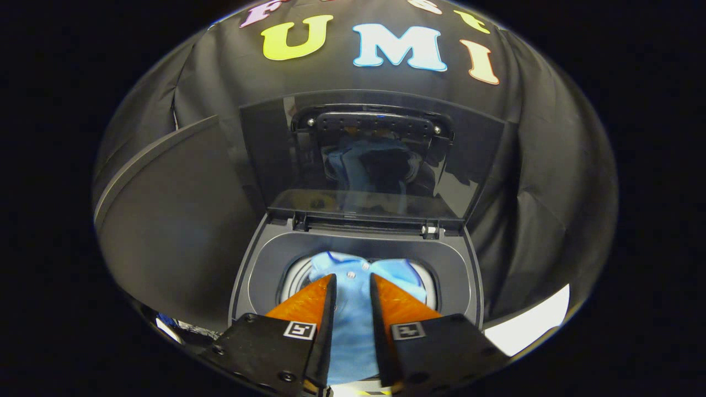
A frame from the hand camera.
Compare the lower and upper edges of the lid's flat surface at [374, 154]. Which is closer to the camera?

upper

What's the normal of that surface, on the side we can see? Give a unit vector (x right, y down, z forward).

[-0.09, 0.65, -0.76]

